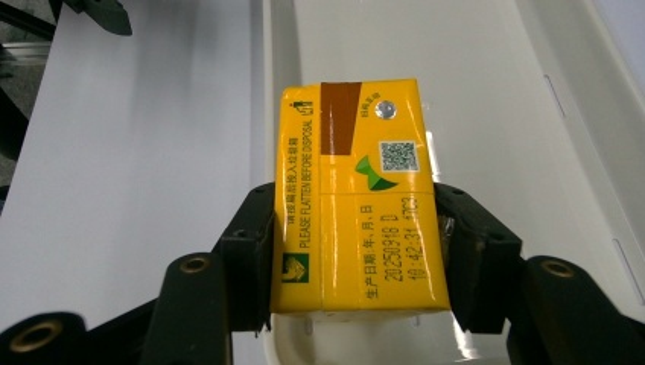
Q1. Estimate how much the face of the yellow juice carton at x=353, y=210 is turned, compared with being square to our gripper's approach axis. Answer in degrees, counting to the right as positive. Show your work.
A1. Normal (right, down, forward): (-0.04, -0.35, -0.94)
Fingers: (-0.01, -0.31, 0.95)
Result: -4

